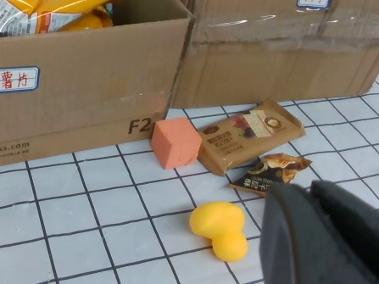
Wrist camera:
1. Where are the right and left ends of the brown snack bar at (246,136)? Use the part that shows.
(295,112) and (199,160)
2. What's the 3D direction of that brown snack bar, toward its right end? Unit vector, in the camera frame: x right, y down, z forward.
x=0.72, y=-0.35, z=0.60
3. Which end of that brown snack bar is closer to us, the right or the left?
the left end
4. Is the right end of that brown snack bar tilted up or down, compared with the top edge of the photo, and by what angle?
up by 27°
